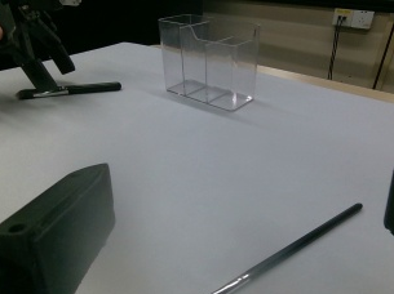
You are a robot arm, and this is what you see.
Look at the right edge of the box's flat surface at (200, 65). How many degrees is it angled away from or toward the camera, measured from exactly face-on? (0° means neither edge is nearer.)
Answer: toward by 42°
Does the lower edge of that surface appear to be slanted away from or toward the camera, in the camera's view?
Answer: away
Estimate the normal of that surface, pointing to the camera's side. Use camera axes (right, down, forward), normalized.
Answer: [-0.66, 0.44, -0.61]
